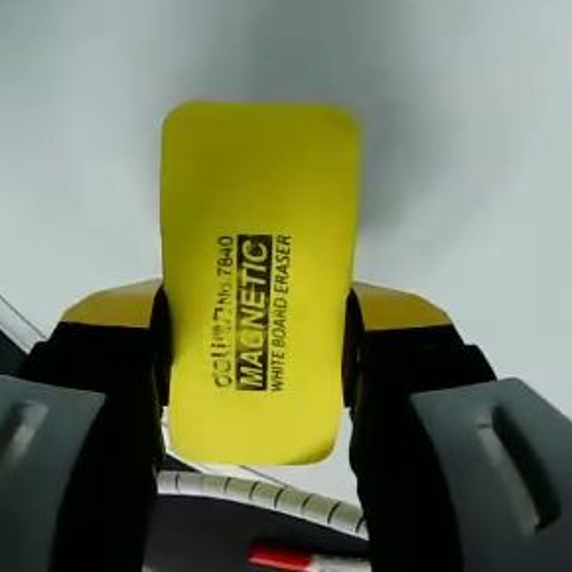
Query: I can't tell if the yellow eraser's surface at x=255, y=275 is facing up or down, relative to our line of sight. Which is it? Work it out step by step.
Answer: Normal (right, down, forward): (0.07, 0.29, -0.95)
Result: down
